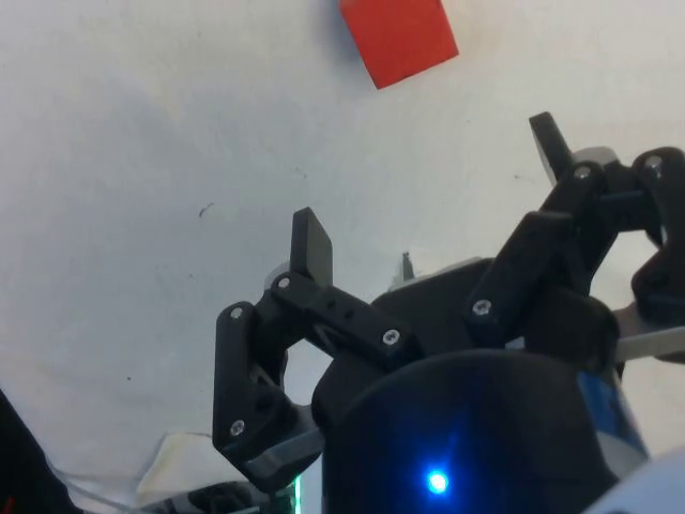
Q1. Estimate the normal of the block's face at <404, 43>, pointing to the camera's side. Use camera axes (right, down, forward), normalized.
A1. (0.02, 0.68, -0.73)

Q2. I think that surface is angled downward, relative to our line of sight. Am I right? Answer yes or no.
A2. yes

